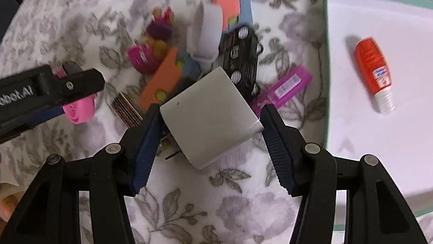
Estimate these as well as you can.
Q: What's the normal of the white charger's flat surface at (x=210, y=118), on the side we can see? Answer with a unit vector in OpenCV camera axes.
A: (-0.11, -0.03, -0.99)
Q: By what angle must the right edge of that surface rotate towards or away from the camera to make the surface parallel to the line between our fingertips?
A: turn it 8° away from the camera
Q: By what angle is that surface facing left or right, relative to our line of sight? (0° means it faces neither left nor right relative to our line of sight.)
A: 8° left
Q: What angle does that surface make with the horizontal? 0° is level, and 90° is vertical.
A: 10°
